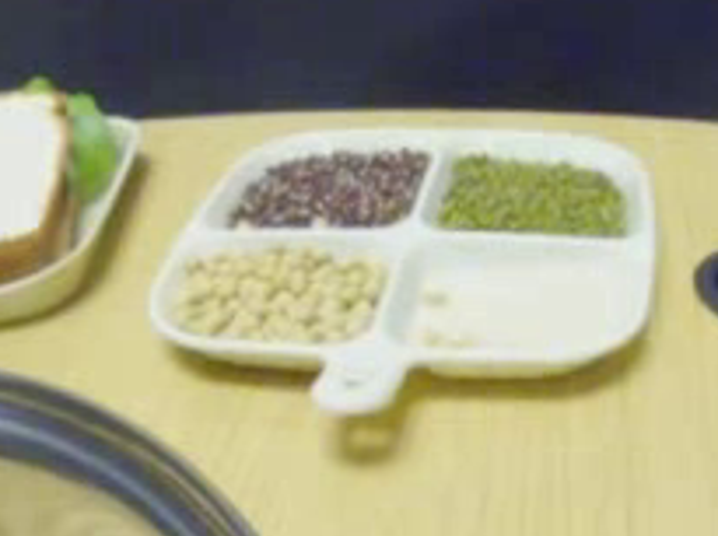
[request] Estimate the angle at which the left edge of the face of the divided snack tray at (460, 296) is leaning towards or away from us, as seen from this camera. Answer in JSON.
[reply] {"direction": "away", "degrees": 2}
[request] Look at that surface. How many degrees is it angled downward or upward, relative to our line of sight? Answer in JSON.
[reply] {"direction": "up", "degrees": 55}
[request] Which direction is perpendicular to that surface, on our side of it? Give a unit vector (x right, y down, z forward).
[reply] (-0.09, -0.83, -0.54)
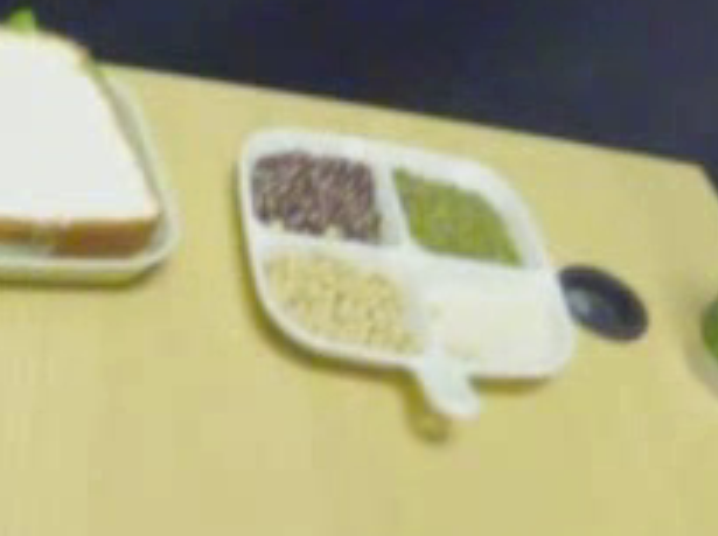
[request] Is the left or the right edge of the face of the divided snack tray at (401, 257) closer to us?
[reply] left
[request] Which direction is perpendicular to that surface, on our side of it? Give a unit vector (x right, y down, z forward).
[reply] (0.36, -0.70, -0.62)
